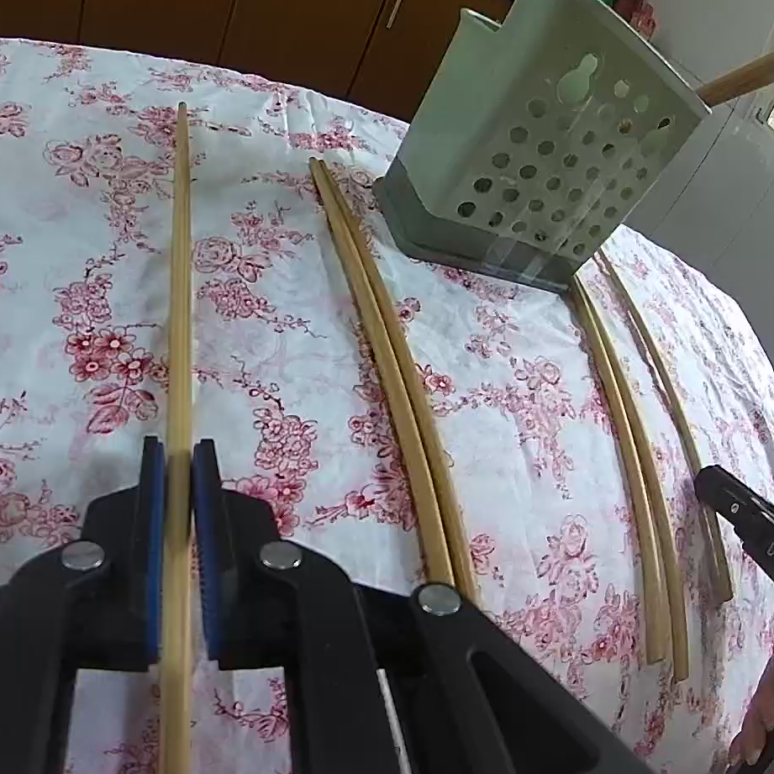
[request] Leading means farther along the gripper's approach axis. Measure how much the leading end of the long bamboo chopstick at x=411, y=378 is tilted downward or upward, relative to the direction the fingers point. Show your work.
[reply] Ends: upper x=320, y=156; lower x=471, y=607
Axis, lower to upper (right, down, forward): [-0.27, -0.84, 0.46]
Fingers: [-0.39, -0.36, 0.85]
Result: Upward by 36 deg.
